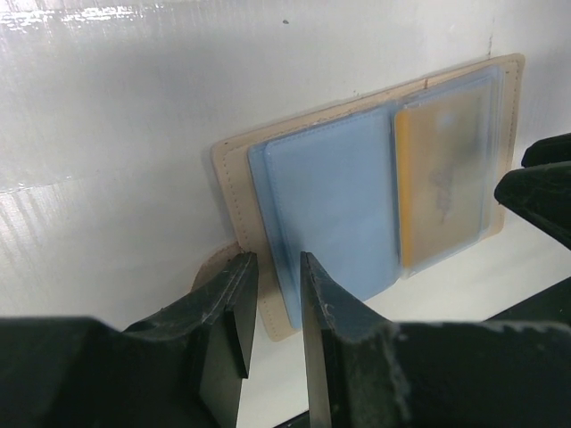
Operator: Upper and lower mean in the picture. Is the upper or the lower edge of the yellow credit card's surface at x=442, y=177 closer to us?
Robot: Upper
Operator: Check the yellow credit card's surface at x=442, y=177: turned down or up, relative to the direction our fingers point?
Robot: Up
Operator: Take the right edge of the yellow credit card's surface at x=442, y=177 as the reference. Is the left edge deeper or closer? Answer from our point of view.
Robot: Closer
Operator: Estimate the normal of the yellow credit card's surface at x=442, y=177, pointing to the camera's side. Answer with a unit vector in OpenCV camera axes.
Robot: x=0.41, y=0.35, z=-0.84
